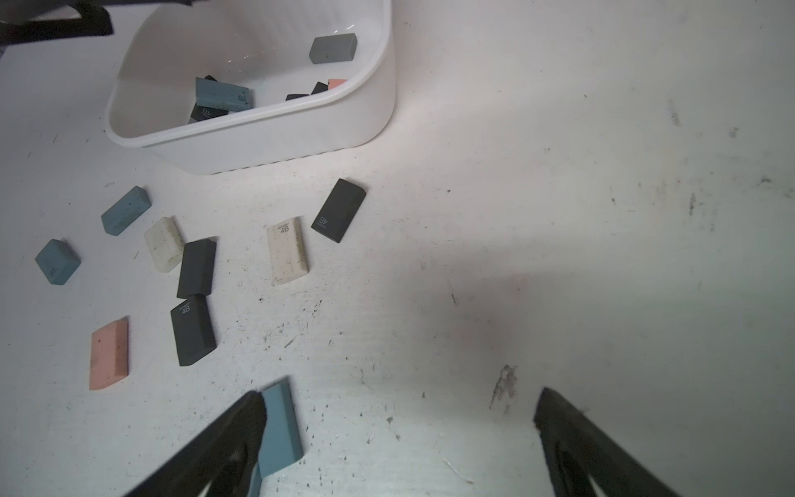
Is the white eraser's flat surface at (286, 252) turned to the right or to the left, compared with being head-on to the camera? to the left
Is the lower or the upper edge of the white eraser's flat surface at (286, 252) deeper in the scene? the upper edge
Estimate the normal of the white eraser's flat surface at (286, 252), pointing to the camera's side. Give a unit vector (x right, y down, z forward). (-0.21, -0.32, -0.92)
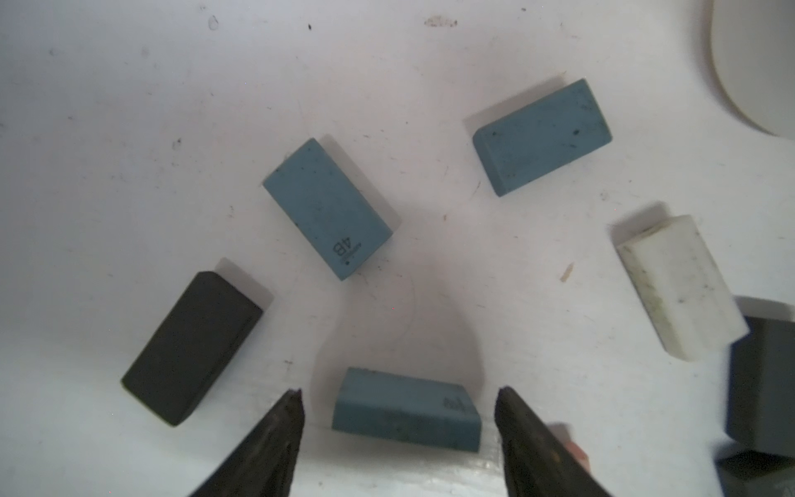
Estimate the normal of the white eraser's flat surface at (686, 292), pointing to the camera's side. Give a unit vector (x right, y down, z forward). (-0.04, -0.01, -1.00)
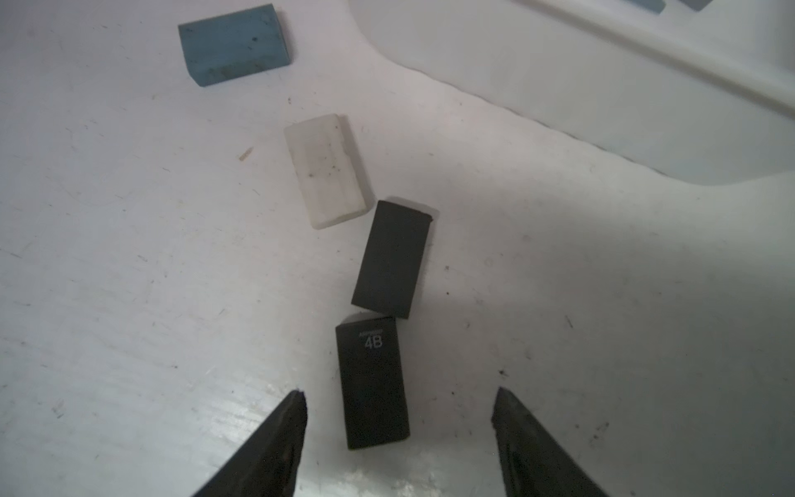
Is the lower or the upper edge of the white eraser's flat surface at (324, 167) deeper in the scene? the upper edge
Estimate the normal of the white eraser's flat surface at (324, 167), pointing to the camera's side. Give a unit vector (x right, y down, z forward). (0.05, -0.14, -0.99)
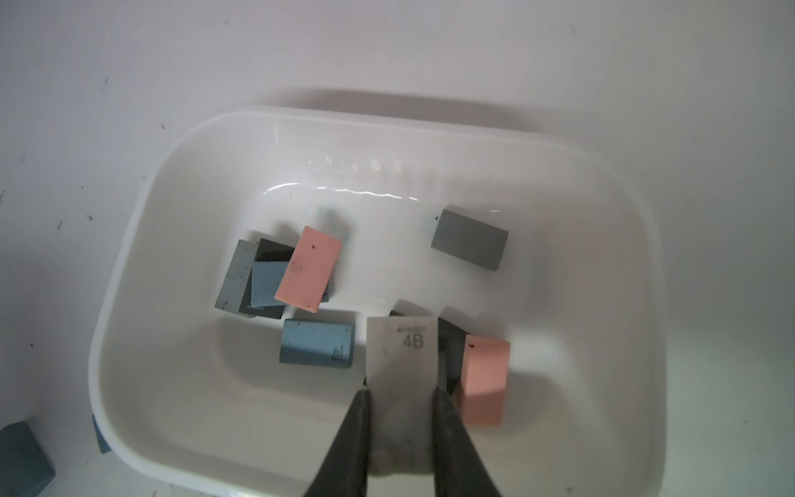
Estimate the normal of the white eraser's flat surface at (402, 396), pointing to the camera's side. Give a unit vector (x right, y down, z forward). (-0.07, -0.31, -0.95)
